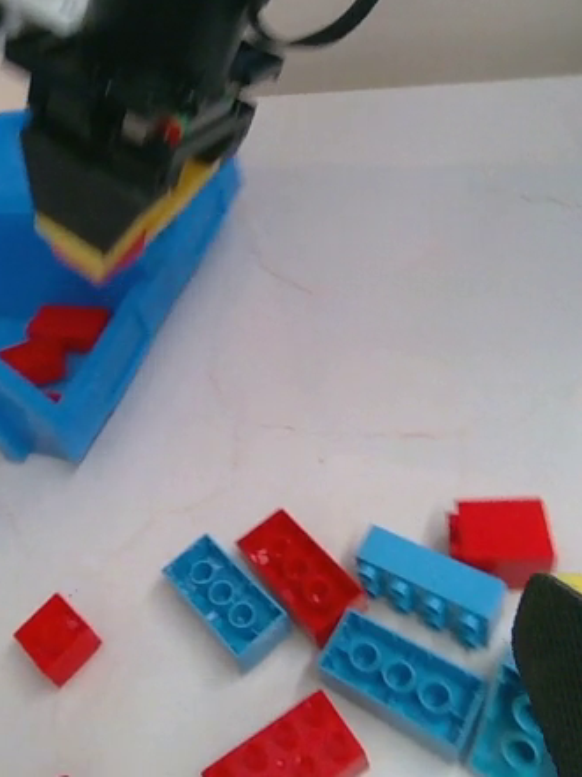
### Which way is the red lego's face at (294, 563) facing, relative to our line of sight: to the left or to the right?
left

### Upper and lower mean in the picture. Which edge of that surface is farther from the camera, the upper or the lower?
upper

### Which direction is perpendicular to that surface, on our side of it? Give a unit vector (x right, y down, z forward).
[-0.19, -0.64, -0.74]

